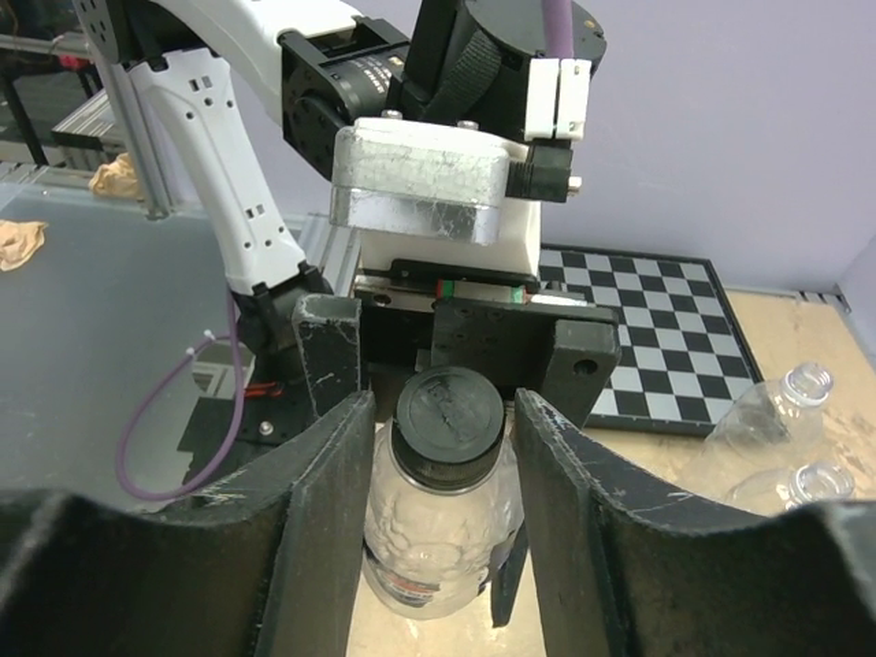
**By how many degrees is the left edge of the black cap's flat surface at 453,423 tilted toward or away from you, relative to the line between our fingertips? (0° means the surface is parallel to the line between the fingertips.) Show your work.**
Normal (right, down, forward): [0.04, -0.53, -0.85]
Line between the fingertips: [1.00, 0.00, -0.02]
Result: Toward me by 3 degrees.

